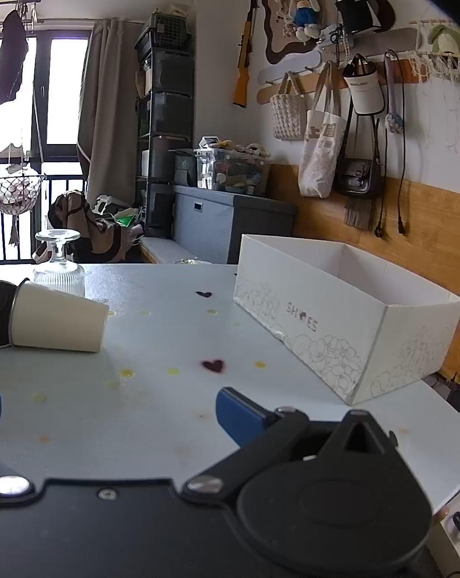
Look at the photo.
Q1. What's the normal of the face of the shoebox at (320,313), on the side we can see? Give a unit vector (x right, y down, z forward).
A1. x=-0.89, y=0.06, z=-0.46

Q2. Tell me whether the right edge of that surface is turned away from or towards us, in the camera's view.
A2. Towards us

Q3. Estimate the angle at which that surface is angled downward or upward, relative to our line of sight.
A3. Downward by 7 degrees

